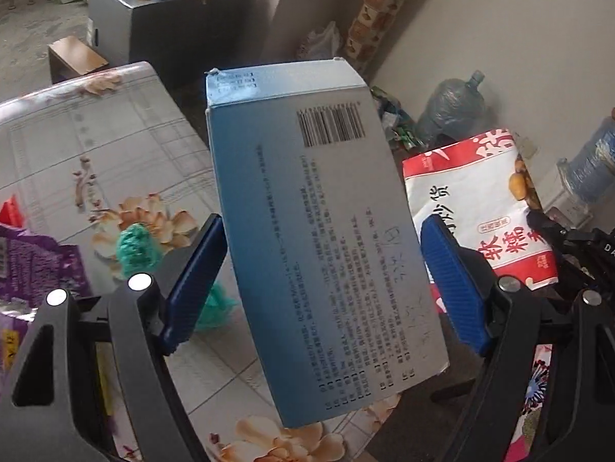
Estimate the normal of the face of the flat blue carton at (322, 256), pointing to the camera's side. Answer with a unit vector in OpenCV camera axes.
x=0.20, y=-0.09, z=-0.97
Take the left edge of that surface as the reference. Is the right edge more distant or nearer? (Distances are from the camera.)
more distant
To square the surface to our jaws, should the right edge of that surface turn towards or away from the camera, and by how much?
turn it towards the camera by 13°
